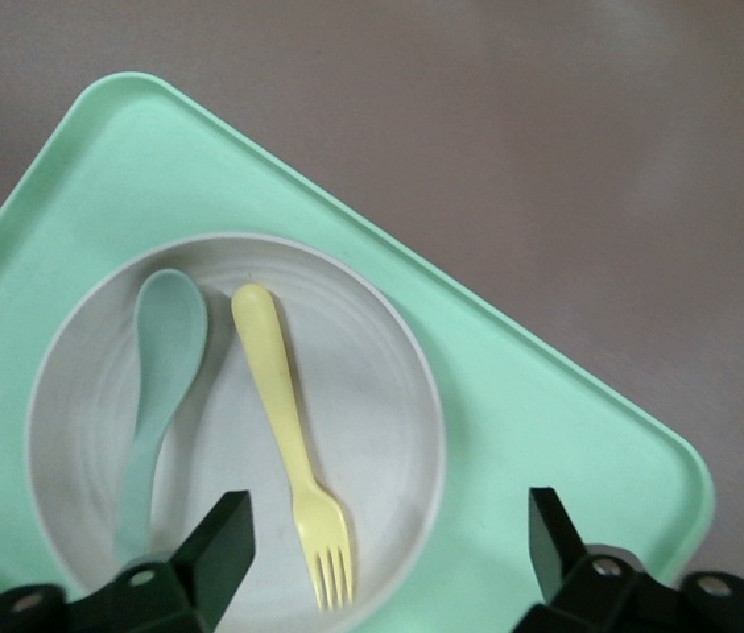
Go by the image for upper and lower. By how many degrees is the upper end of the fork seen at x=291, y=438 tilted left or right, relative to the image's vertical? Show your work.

Ends: upper x=245, y=284; lower x=342, y=606
Result: Left by 17°.

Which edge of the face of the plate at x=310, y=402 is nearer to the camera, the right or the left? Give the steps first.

Normal (right, down, forward): [-0.10, -0.02, -0.99]
Result: Right.

